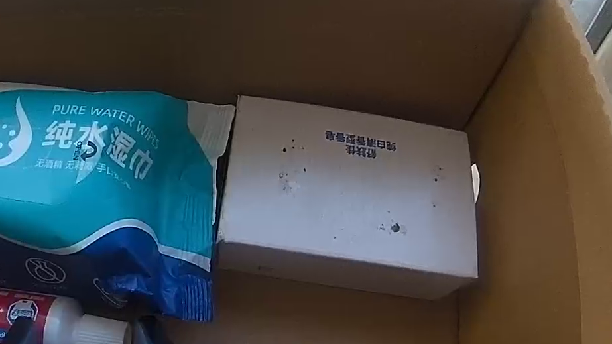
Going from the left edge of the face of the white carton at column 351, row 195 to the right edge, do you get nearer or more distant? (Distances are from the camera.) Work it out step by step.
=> Normal (right, down, forward): x=0.21, y=-0.47, z=-0.86
Result: More distant
